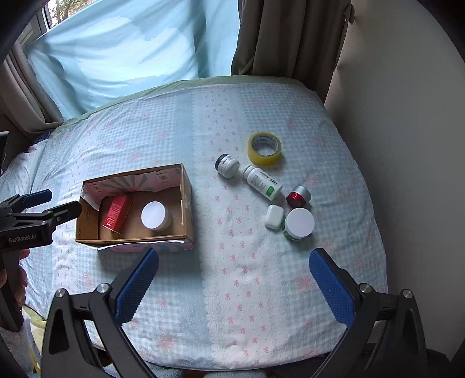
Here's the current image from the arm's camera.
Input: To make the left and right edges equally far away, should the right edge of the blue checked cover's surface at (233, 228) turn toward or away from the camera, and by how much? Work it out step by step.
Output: Normal (right, down, forward): x=-0.01, y=-0.43, z=-0.90
Result: Turn it 1 deg away from the camera.
